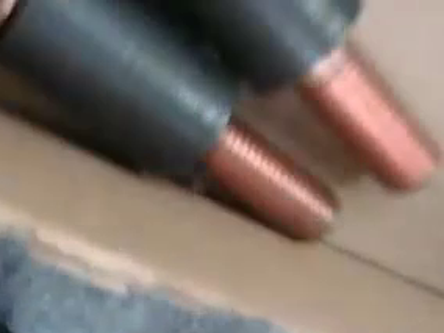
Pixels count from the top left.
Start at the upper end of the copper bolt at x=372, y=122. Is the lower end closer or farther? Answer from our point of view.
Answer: Farther
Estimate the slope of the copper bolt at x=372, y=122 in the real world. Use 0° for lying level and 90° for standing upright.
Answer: 4 degrees
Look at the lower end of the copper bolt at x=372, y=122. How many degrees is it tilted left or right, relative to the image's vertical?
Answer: Right by 38 degrees
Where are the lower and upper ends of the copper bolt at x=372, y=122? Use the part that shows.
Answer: x=422, y=185 and x=322, y=59
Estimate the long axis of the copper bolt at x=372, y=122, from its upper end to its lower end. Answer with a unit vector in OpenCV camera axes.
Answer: (0.60, 0.64, 0.47)
